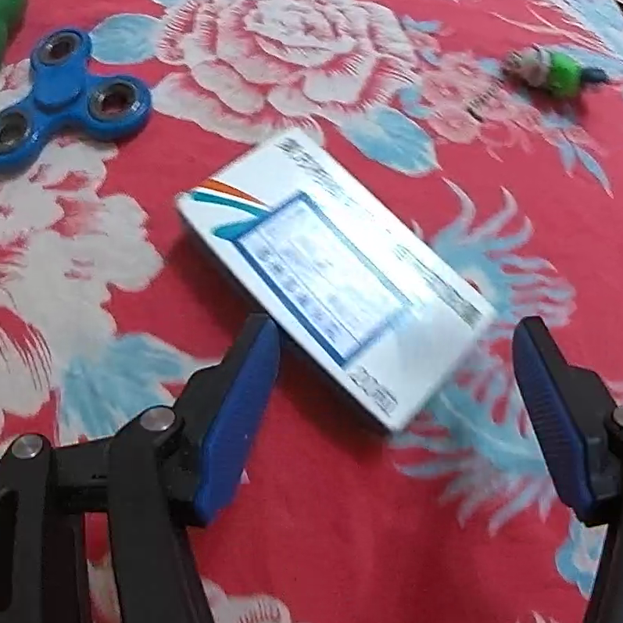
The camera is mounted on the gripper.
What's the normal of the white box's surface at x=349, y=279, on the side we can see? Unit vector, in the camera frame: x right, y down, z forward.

x=0.08, y=-0.31, z=-0.95

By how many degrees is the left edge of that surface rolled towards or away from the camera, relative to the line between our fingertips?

Towards the camera by 13°

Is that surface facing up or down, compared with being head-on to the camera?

Up

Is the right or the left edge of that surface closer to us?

The left edge

